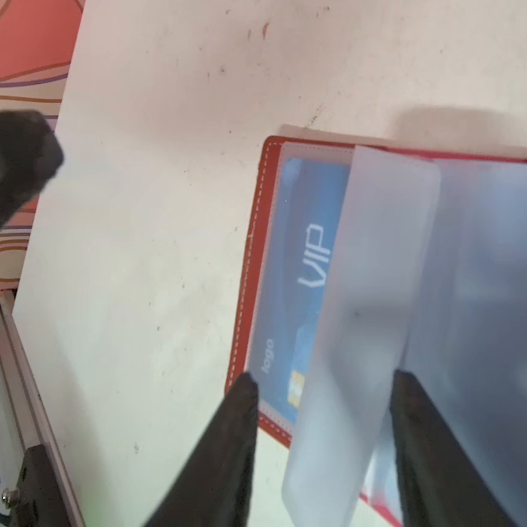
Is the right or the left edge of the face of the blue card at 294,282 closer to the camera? right
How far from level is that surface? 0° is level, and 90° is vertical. 3°
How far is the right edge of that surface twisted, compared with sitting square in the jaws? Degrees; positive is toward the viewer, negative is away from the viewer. 44
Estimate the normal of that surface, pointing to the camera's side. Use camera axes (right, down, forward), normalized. x=-0.78, y=0.03, z=-0.62
